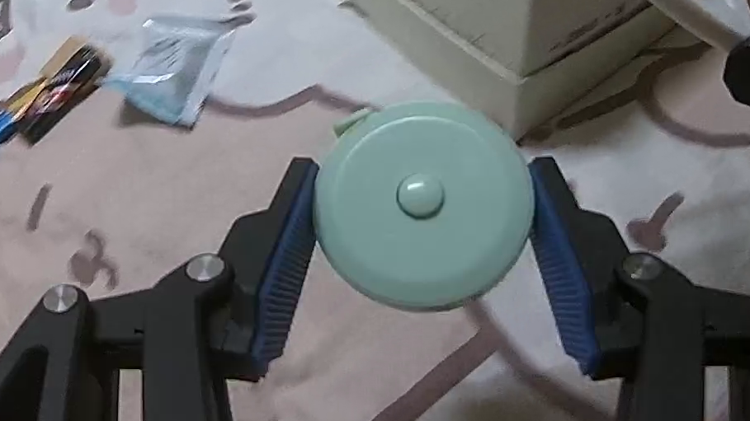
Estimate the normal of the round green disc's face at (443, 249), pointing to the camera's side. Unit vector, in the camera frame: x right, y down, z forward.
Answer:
x=-0.13, y=-0.30, z=-0.95
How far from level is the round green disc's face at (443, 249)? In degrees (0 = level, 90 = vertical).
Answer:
14 degrees
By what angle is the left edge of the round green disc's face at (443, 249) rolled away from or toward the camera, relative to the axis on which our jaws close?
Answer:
away by 4 degrees
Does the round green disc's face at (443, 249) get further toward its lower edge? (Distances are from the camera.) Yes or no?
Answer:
no
